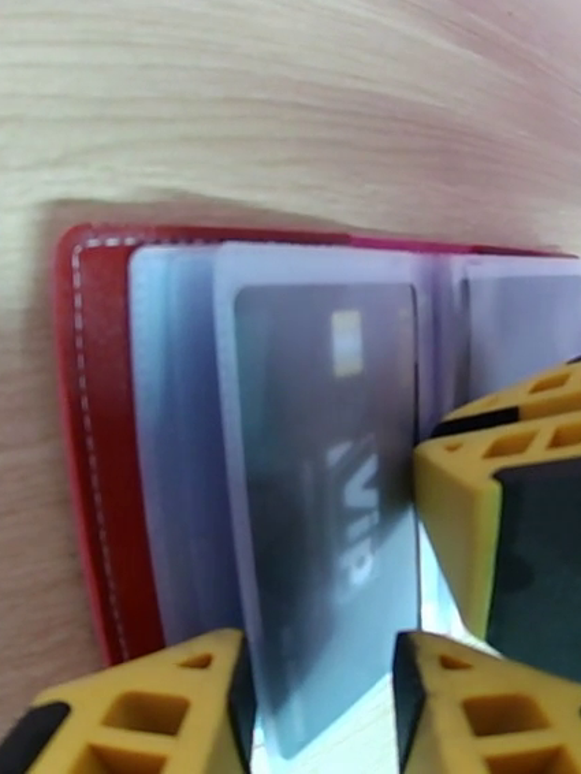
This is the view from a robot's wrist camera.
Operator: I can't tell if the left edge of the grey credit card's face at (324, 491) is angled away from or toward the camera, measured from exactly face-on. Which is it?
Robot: Toward
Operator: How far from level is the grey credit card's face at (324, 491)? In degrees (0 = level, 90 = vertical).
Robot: 6 deg
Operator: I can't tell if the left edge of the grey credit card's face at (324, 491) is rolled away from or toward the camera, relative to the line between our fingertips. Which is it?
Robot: Toward
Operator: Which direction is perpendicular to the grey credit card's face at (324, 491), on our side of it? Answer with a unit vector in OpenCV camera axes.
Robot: [0.66, 0.07, -0.75]
